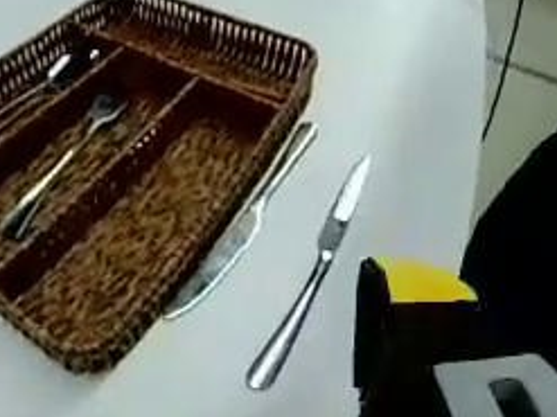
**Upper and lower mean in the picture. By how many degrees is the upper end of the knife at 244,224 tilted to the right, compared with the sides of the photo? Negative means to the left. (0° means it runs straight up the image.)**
34

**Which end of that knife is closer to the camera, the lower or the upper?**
The lower end.

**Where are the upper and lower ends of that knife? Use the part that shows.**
309,120 and 171,323

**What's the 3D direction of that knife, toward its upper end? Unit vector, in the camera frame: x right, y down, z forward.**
x=0.41, y=-0.69, z=0.59

